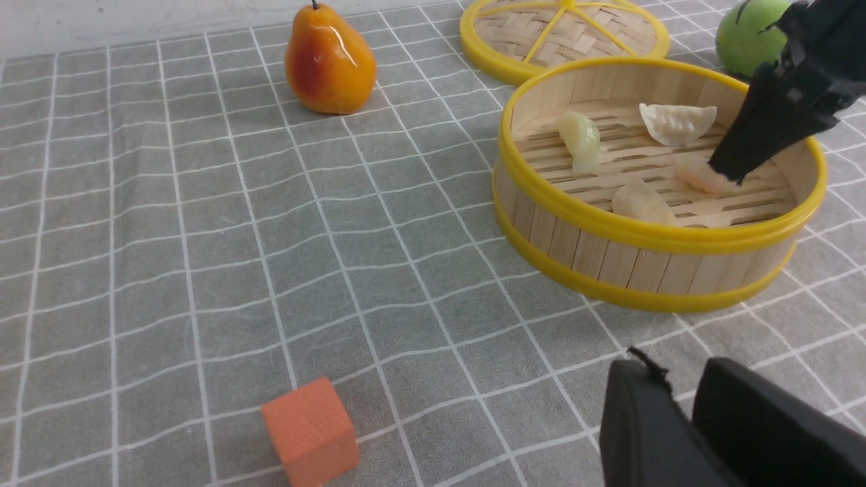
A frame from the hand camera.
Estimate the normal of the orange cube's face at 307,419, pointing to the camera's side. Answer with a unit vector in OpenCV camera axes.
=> (0.01, -0.72, -0.69)
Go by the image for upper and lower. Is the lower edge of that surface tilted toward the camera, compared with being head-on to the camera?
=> yes
